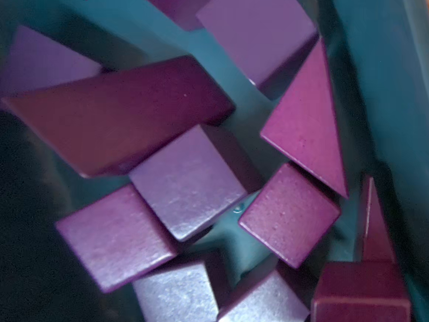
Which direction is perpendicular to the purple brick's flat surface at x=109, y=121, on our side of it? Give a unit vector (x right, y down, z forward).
(0.14, -0.39, -0.91)
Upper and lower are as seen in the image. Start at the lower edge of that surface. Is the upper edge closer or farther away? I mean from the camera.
farther away
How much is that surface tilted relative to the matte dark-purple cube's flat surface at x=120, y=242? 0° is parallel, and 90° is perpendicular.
39 degrees
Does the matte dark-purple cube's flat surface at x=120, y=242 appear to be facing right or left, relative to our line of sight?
left
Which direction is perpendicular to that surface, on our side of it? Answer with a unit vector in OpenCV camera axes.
(-0.37, 0.03, -0.93)
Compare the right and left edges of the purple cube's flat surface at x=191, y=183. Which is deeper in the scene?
left
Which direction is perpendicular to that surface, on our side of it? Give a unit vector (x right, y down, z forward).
(-0.37, 0.05, -0.93)
